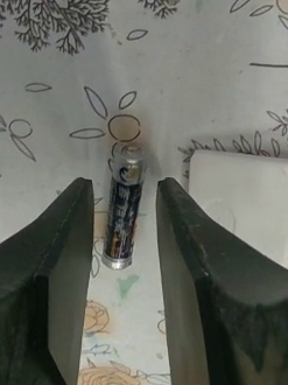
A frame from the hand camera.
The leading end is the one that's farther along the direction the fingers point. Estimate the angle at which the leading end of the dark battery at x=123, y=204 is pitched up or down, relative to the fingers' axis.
Up by 57 degrees.
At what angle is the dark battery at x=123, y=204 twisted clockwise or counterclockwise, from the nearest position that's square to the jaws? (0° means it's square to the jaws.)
Clockwise by 8 degrees.
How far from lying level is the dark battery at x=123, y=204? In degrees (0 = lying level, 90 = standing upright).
10 degrees.
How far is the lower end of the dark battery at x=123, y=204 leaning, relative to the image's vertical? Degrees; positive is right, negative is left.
-7
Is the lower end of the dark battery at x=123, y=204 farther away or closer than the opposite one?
Farther away.
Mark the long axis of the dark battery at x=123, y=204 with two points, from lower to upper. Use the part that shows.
x=115, y=269 and x=130, y=142
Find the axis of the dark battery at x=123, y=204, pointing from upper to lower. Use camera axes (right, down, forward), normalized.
[-0.12, 0.90, 0.41]
